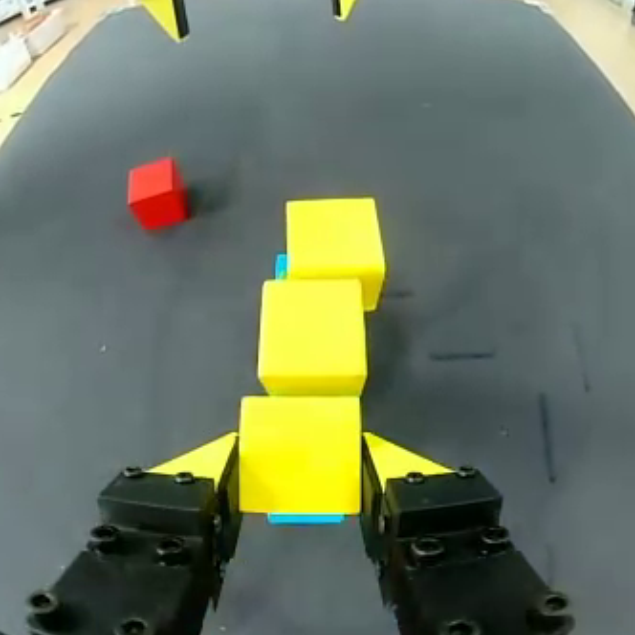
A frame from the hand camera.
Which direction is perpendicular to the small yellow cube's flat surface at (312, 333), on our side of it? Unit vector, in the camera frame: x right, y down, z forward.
[-0.02, -0.41, -0.91]
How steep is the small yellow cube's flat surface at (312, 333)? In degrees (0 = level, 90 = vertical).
1°
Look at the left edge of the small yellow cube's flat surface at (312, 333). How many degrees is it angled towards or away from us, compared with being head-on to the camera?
2° away
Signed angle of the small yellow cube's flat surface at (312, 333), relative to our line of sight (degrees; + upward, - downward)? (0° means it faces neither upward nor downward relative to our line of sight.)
22
